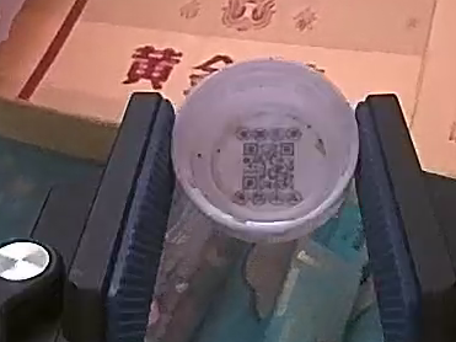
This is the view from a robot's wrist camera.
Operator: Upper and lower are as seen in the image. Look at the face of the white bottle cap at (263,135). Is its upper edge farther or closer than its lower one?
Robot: Farther
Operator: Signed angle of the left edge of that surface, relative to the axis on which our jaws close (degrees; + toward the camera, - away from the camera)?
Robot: -5
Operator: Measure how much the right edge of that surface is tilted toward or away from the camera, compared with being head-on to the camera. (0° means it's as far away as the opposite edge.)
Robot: 6° toward the camera
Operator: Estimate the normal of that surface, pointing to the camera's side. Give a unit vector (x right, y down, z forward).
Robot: x=-0.14, y=-0.22, z=-0.97
